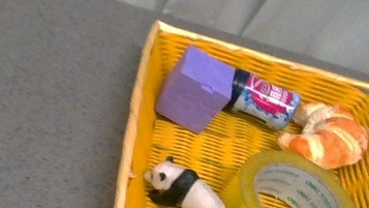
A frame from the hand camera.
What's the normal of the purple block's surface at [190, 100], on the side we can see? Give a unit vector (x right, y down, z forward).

(-0.15, 0.58, -0.80)

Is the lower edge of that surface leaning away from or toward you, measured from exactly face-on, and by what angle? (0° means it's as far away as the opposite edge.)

away by 35 degrees

